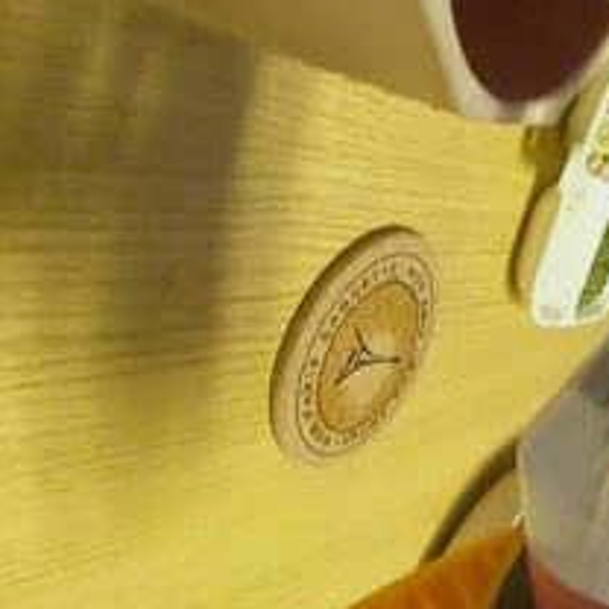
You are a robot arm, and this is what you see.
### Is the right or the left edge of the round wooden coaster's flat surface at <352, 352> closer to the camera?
Left

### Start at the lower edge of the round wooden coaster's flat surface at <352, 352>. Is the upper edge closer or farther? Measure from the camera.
Closer

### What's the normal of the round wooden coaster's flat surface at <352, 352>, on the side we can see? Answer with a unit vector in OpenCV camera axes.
x=0.77, y=0.31, z=-0.56

